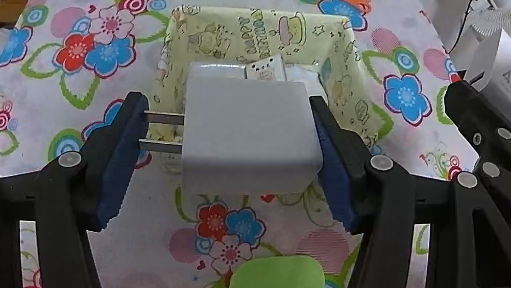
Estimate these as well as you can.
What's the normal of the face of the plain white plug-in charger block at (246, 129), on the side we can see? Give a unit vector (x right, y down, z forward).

[0.11, -0.41, -0.90]

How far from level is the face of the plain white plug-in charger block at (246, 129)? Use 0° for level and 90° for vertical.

3°

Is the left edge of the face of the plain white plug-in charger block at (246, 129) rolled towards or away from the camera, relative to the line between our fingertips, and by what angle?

1° towards the camera

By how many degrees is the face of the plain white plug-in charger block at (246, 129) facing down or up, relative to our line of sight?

27° up

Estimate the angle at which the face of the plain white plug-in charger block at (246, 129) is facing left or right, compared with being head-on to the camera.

6° right

